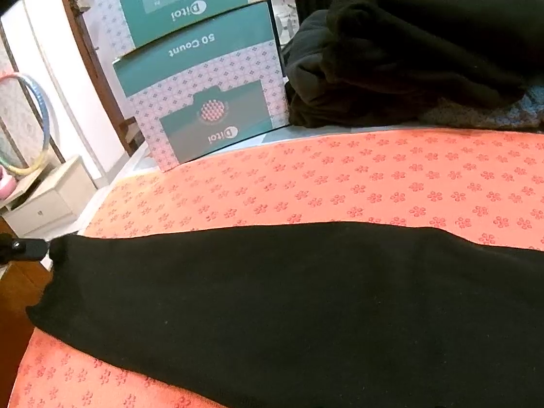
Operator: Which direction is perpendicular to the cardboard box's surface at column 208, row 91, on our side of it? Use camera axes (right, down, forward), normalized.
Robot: [0.15, 0.55, -0.83]
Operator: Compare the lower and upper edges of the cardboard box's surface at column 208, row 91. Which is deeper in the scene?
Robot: lower
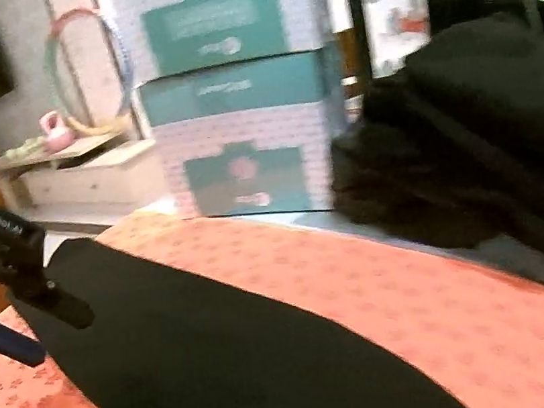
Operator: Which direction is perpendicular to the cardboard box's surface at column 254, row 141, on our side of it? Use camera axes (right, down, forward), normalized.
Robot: [-0.24, 0.43, -0.87]
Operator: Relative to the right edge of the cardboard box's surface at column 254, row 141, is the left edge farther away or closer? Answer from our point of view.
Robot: farther away
